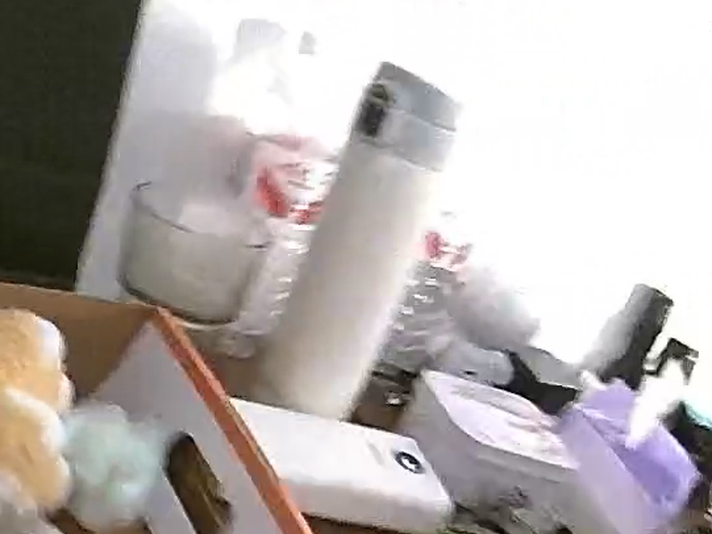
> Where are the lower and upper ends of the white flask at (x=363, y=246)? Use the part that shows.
(x=296, y=414) and (x=421, y=77)
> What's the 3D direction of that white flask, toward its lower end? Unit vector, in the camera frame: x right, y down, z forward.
(-0.37, 0.87, 0.32)
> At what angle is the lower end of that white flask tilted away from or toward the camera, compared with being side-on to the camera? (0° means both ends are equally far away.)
18 deg away
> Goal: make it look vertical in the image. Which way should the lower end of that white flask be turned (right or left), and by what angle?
turn it 20 deg right
